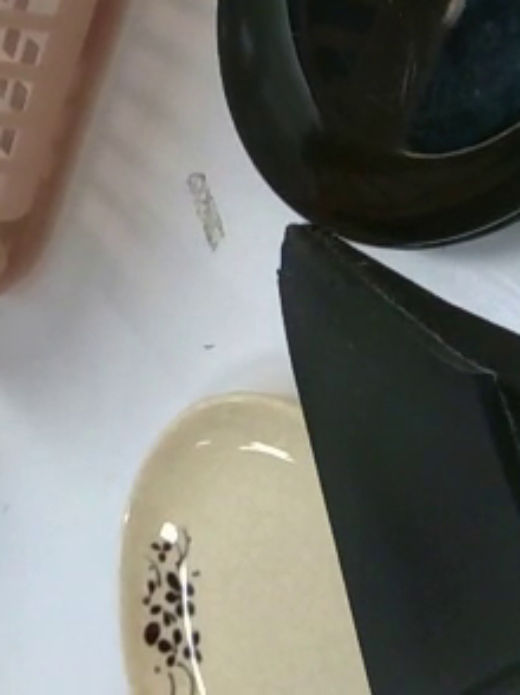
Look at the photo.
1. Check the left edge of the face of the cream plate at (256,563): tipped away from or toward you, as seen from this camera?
Away.
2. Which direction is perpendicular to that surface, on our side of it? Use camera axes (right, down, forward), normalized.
(-0.75, 0.06, -0.66)
